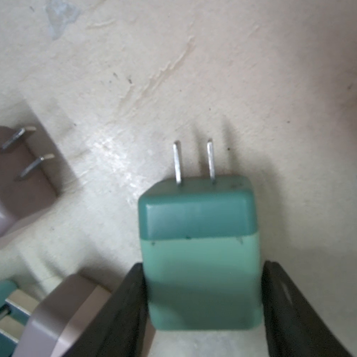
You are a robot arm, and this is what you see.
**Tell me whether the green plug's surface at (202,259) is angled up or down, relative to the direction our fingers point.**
up

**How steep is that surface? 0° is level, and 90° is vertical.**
3°

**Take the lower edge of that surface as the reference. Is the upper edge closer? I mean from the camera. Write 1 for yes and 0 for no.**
1

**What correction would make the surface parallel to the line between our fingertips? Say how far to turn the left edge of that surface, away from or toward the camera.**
turn it 4° toward the camera

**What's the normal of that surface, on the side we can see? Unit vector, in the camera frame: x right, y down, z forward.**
[-0.19, 0.22, -0.96]

